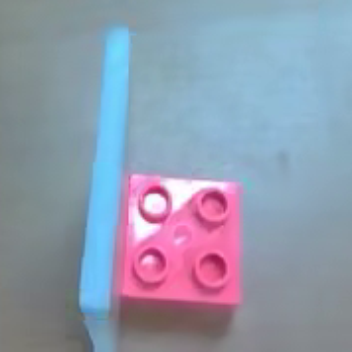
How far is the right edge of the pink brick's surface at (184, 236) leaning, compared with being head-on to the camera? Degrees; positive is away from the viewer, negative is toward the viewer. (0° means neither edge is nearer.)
9
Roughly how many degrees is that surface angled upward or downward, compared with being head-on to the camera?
up by 8 degrees
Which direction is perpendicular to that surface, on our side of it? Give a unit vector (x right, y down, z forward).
(0.14, -0.21, -0.97)
